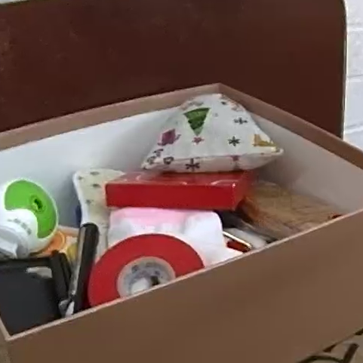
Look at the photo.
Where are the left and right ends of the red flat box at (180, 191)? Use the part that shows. (105, 190) and (254, 194)
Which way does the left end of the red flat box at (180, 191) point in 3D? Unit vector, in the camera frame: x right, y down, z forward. (-0.98, -0.01, 0.20)
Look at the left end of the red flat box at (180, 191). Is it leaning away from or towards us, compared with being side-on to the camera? away
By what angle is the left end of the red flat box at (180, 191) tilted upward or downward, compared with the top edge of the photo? up by 1°
